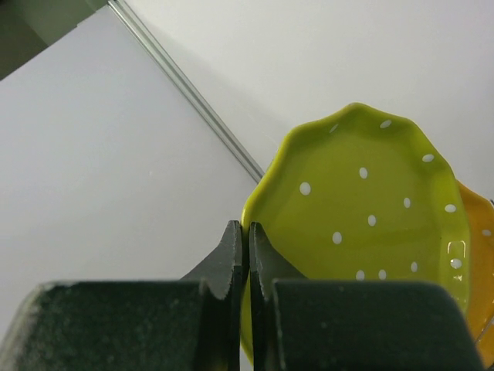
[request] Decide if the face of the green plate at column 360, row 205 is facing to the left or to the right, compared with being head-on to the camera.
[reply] Right
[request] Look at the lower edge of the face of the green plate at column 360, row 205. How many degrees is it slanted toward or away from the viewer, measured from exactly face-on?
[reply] Toward by 5°
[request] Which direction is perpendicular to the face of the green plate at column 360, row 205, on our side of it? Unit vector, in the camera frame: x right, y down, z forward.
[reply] x=0.41, y=-0.11, z=-0.90
